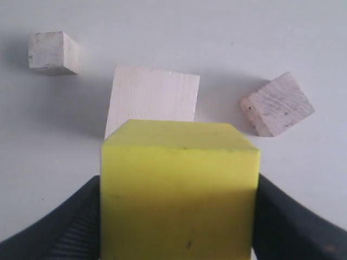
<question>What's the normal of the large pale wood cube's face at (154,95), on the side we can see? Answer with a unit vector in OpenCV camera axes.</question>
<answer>(-0.04, -0.03, -1.00)</answer>
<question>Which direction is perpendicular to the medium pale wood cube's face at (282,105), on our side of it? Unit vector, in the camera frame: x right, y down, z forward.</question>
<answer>(-0.08, -0.02, -1.00)</answer>
